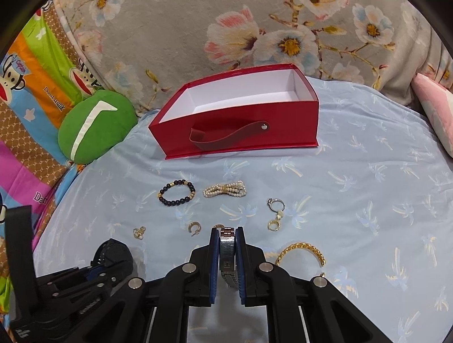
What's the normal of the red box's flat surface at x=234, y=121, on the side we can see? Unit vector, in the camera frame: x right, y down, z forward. x=-0.16, y=0.75, z=-0.64
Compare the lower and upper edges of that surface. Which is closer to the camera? the upper edge
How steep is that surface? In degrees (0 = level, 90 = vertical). 84 deg
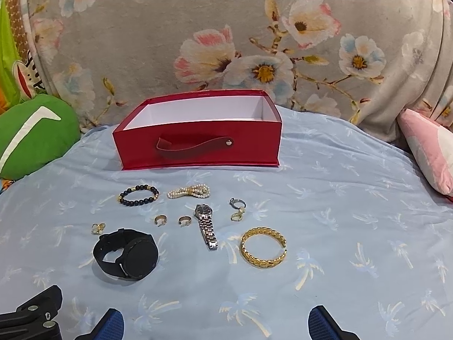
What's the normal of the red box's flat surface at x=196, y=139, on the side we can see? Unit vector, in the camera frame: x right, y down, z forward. x=-0.02, y=0.55, z=-0.84
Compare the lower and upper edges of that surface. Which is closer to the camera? the upper edge
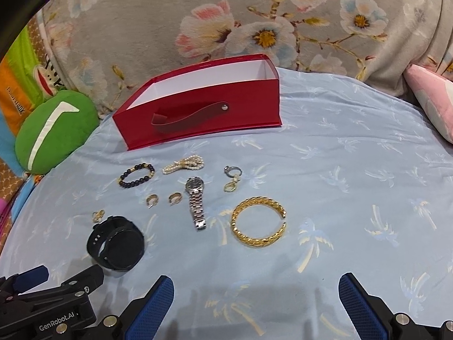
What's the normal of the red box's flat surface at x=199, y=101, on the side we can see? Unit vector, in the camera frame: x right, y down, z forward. x=-0.04, y=0.69, z=-0.72
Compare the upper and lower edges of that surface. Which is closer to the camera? the upper edge
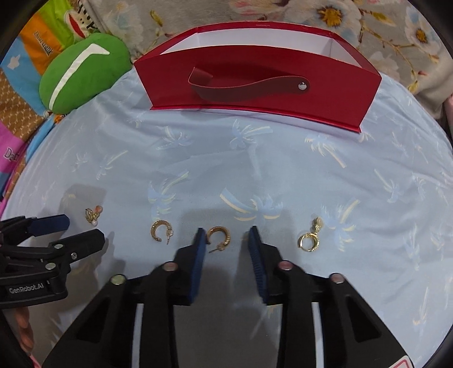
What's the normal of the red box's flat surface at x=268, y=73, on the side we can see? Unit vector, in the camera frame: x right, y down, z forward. x=-0.25, y=0.86, z=-0.45
